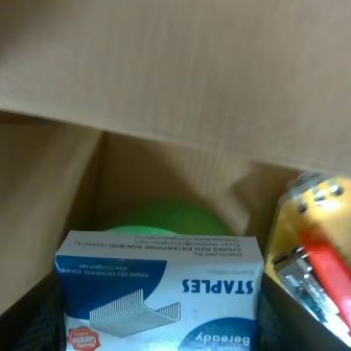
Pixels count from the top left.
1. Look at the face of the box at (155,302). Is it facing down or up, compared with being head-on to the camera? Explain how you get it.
Normal (right, down, forward): [-0.01, 0.26, -0.97]
Result: Down
